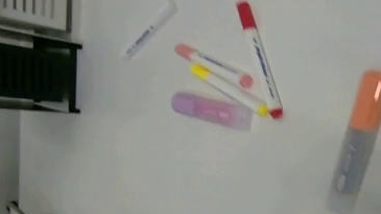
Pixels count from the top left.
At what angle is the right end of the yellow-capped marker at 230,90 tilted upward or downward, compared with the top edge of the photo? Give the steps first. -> Ends: right 268,112; left 191,67
Result: 30 deg down.
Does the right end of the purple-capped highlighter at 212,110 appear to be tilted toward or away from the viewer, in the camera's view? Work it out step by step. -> Ends: right 252,120; left 172,100
Axis, left to right (right, down, forward): (0.67, 0.17, -0.72)
Result: Toward.
